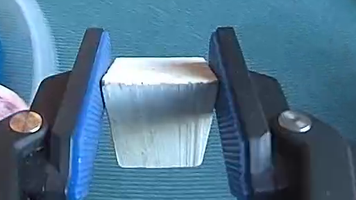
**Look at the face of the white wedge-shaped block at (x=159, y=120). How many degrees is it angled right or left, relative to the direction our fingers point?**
Left by 3°

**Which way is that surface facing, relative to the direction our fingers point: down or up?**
Down

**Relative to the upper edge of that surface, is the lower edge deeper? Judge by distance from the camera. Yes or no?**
Yes

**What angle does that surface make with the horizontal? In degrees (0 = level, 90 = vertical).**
78°

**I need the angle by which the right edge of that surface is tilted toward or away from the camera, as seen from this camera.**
Toward by 4°

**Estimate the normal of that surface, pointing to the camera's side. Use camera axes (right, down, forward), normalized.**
x=-0.01, y=0.73, z=-0.68

